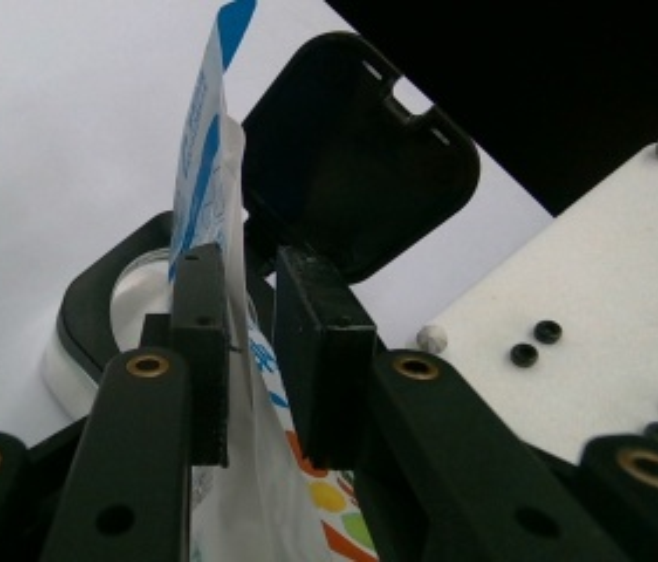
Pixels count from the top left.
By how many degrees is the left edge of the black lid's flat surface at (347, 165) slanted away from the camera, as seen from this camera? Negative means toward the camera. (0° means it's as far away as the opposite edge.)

17

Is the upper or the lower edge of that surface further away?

Lower.

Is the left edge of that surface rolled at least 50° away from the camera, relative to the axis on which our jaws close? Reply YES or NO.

NO

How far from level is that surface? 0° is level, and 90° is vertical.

76°.

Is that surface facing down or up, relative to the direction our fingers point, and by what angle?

15° down.

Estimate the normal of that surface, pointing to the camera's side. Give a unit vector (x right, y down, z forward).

[-0.31, 0.46, -0.83]

